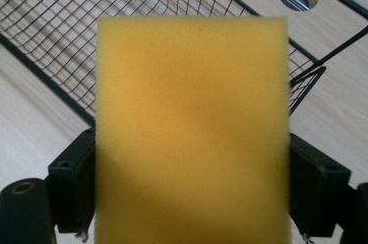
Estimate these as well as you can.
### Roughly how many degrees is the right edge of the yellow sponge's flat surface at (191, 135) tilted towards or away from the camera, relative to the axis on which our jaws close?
0°

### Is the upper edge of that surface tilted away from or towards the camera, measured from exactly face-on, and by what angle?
Towards by 3°

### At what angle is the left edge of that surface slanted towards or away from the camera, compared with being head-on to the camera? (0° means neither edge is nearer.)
Towards by 7°

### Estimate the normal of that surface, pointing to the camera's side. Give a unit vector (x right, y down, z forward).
[0.10, 0.00, -1.00]

